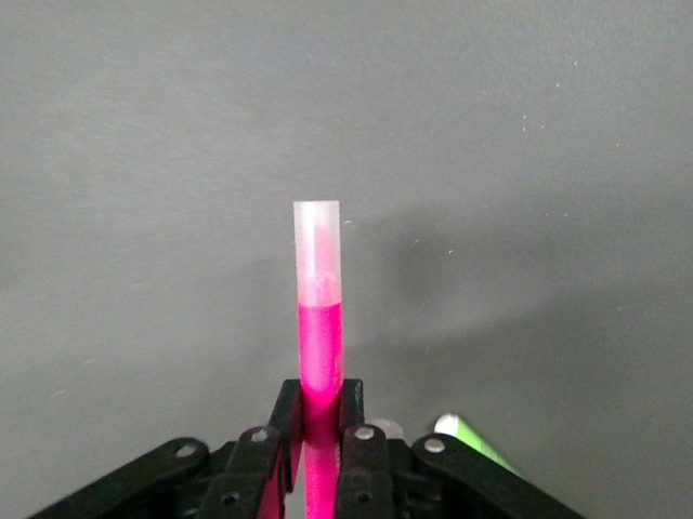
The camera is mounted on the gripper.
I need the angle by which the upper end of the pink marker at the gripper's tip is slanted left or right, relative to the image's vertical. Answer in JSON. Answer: {"direction": "left", "degrees": 1}
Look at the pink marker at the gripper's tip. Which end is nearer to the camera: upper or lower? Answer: upper
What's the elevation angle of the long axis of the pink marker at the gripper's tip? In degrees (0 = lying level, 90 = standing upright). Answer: 2°
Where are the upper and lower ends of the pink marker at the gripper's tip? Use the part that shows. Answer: (318, 201) and (323, 518)
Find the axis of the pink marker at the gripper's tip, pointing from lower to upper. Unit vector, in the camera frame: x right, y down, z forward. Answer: [-0.01, -0.99, -0.15]
